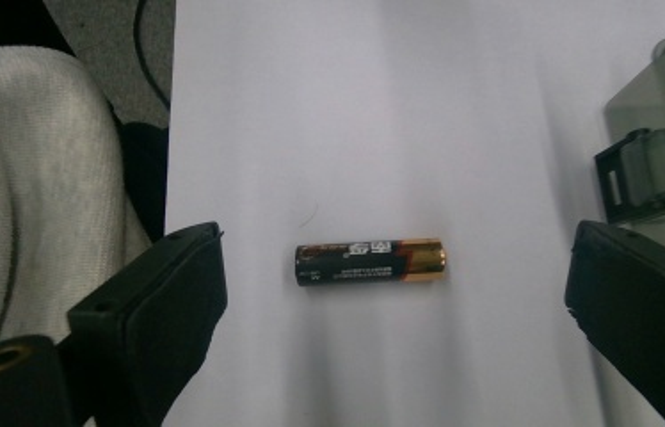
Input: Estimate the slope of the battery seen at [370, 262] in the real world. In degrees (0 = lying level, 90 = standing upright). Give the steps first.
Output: Ends: left [295, 266]; right [445, 258]
Axis, right to left (right, down, forward): (-1.00, 0.06, 0.06)
Up: (-0.08, -0.25, -0.97)
Result: 0 degrees
